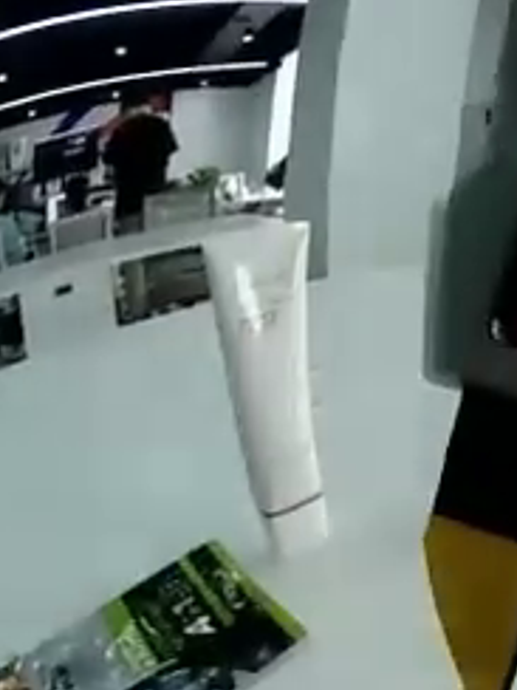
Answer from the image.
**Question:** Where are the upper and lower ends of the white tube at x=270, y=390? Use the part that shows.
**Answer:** x=257, y=226 and x=302, y=553

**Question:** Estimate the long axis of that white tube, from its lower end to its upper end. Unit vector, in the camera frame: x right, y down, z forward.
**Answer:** (-0.14, -0.96, -0.24)

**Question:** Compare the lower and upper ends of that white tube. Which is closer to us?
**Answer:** The upper end.

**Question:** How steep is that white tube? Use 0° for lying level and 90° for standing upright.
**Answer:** 88°.

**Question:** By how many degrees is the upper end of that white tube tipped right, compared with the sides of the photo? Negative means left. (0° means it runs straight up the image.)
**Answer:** -8

